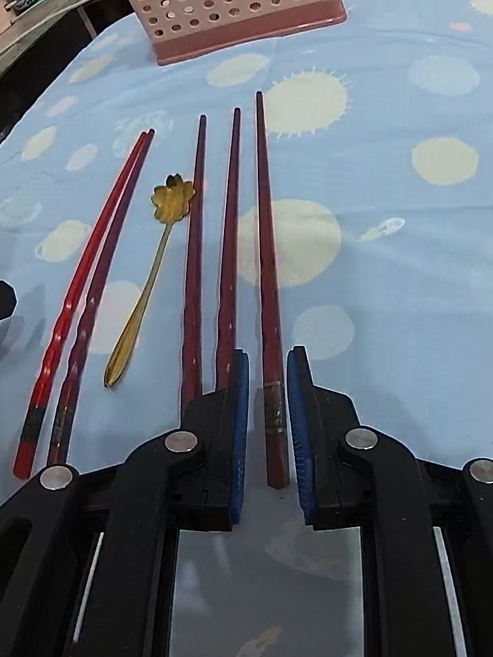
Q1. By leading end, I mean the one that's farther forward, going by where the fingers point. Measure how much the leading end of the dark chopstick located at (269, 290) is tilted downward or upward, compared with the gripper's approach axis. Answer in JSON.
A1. {"direction": "up", "degrees": 40}

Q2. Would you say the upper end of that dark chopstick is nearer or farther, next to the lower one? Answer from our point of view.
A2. Farther.

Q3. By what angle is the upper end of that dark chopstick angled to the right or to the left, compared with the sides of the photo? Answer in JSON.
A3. {"direction": "left", "degrees": 3}

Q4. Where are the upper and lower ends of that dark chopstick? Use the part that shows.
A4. (259, 91) and (278, 488)

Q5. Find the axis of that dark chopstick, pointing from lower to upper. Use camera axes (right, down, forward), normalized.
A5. [-0.01, -0.90, 0.43]

